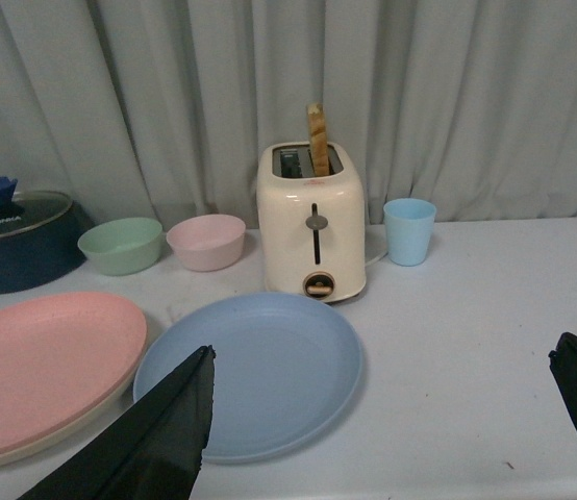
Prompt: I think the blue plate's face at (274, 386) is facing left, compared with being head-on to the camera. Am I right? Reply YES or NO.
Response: YES

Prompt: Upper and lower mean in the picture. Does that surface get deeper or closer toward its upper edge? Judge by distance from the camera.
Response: Deeper.

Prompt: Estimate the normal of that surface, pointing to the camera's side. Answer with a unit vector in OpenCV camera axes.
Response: [-0.08, -0.87, -0.48]

